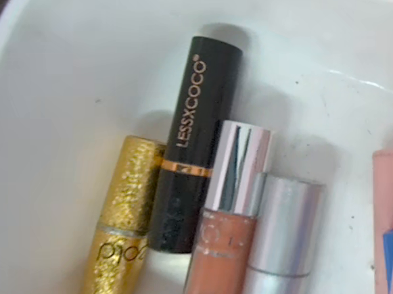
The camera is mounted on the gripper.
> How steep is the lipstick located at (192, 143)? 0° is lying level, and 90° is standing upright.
0°
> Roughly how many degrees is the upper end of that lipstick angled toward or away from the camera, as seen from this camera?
Toward the camera by 2°
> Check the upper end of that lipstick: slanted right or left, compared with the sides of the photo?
Right
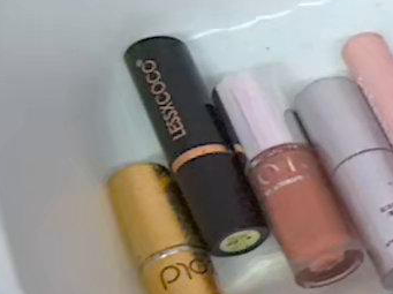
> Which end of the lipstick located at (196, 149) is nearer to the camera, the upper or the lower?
The lower end
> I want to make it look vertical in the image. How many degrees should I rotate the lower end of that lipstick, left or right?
Turn it left by 24°
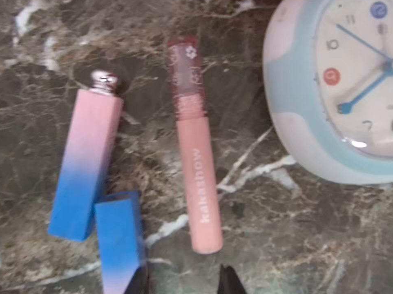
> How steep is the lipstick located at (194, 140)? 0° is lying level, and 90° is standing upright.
6°
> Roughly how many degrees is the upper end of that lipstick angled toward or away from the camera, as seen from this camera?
Away from the camera by 3°
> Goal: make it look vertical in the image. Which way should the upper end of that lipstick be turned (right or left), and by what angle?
Turn it right by 7°
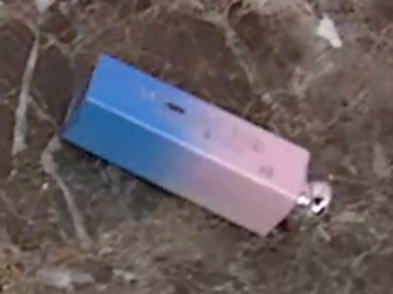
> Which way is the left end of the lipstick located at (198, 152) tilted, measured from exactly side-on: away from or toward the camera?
Toward the camera
